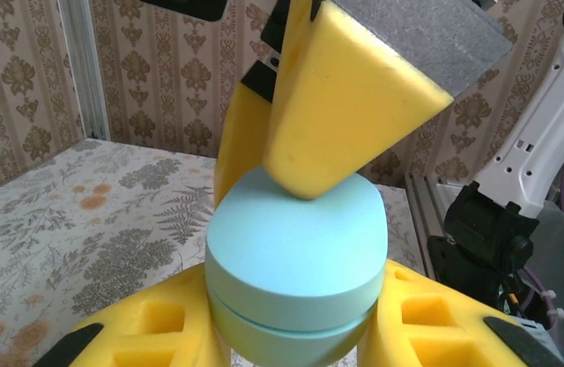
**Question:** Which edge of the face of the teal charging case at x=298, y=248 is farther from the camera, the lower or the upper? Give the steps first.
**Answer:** Normal (right, down, forward): [0.07, -0.81, -0.59]
Result: the upper edge

